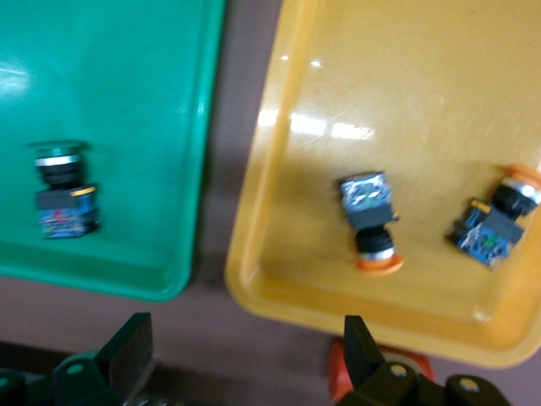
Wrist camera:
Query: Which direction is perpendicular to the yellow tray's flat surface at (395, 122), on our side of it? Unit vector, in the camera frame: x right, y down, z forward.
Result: [-0.04, 0.18, -0.98]
